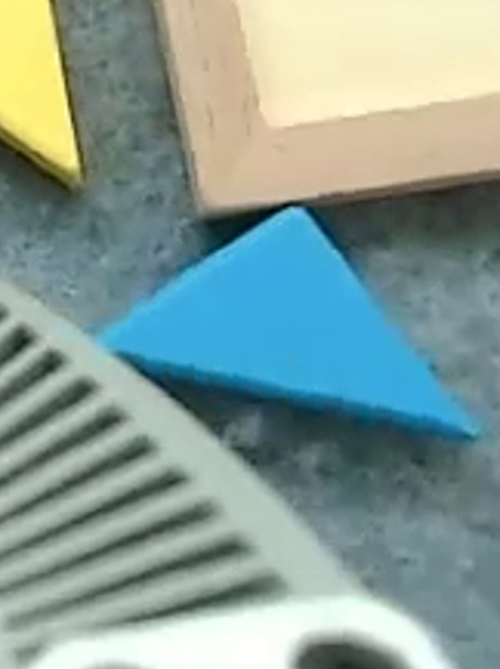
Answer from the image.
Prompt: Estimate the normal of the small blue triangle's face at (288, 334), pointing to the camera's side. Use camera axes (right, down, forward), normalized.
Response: [0.11, -0.11, -0.99]

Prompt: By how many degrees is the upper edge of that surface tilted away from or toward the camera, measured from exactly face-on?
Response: 7° away

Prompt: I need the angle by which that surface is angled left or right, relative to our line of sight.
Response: 7° right

